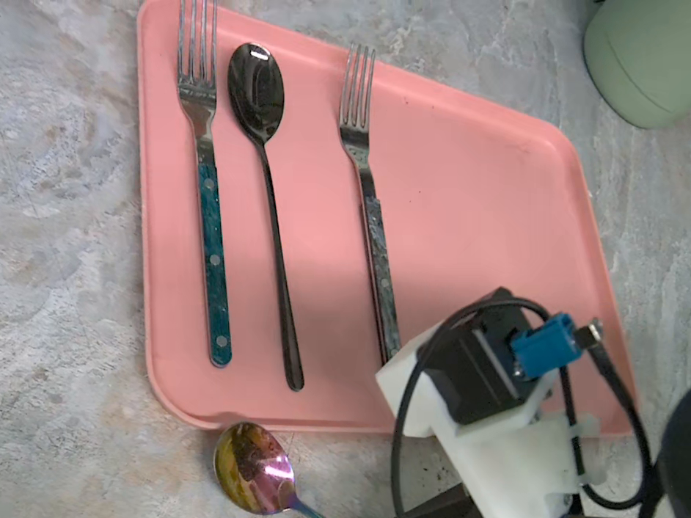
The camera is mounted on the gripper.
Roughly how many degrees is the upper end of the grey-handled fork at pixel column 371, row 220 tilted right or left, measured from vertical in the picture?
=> Left by 9 degrees
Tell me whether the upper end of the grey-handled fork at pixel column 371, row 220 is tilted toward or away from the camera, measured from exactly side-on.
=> Away from the camera
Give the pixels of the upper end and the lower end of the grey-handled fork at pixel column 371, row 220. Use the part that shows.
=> column 343, row 49 and column 394, row 361
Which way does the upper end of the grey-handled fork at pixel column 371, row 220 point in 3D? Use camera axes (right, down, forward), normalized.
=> (-0.15, -0.83, 0.53)
